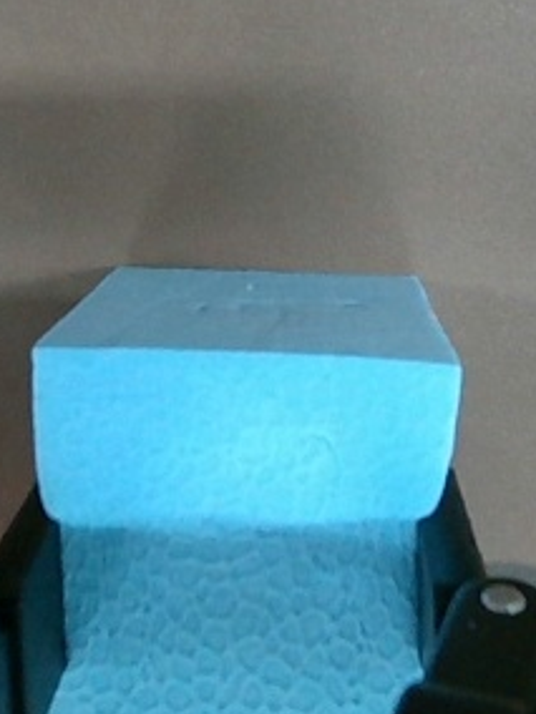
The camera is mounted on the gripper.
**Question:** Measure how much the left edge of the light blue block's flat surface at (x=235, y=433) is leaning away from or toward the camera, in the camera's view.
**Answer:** Away by 7 degrees.

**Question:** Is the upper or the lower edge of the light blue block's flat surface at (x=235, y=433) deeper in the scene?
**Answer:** Lower.

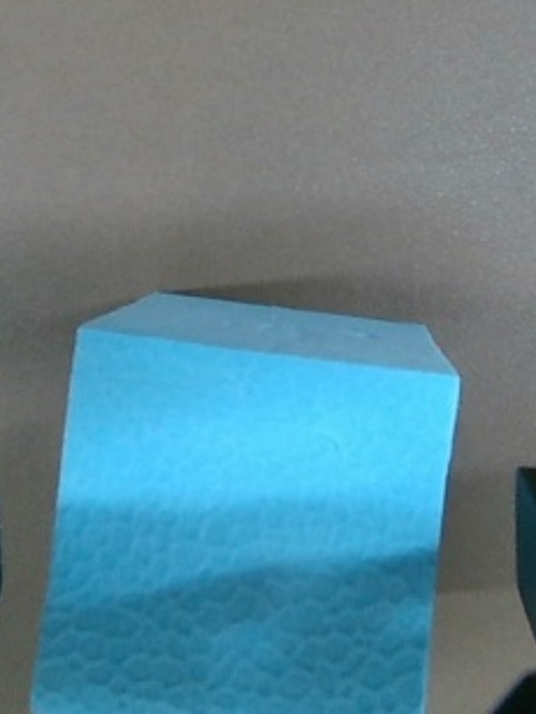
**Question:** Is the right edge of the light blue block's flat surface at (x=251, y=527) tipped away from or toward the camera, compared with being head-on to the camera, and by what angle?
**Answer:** Toward by 7 degrees.

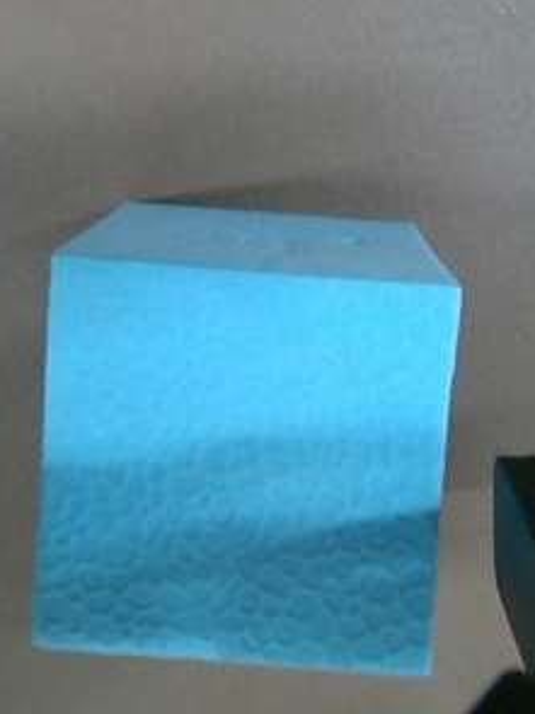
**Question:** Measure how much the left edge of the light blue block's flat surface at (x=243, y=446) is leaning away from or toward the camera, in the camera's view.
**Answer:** Away by 5 degrees.

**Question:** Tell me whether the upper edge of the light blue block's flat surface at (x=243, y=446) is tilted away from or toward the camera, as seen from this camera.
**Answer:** Toward.

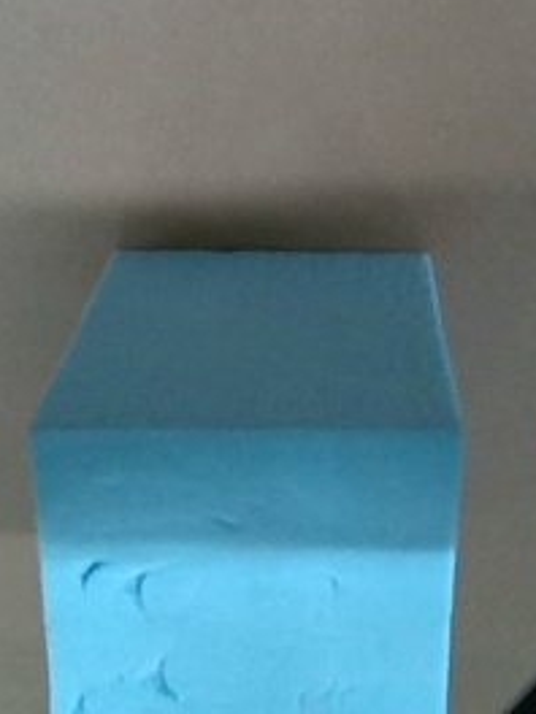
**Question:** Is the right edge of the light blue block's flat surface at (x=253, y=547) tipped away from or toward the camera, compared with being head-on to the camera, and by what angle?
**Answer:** Toward by 5 degrees.

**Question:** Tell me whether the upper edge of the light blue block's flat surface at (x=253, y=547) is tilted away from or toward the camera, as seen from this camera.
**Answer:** Toward.

